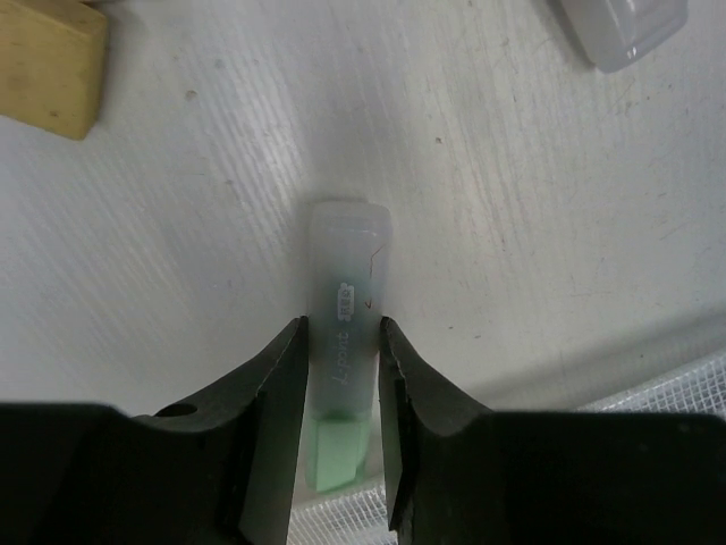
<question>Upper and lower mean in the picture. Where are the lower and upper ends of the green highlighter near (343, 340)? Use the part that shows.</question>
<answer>(336, 493) and (350, 199)</answer>
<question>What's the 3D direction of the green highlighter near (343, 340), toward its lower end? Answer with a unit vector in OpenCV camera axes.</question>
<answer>[-0.06, 0.93, 0.36]</answer>
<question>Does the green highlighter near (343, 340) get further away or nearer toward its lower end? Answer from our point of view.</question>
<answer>further away</answer>
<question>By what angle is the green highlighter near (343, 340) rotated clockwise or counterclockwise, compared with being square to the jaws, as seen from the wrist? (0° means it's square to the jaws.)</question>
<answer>clockwise by 3°</answer>
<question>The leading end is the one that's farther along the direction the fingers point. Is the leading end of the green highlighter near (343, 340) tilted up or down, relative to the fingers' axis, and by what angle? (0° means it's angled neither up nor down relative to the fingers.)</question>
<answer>up by 61°</answer>
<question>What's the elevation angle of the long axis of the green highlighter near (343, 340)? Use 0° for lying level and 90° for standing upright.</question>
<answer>4°</answer>
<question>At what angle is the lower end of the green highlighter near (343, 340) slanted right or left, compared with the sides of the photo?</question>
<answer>left by 3°</answer>
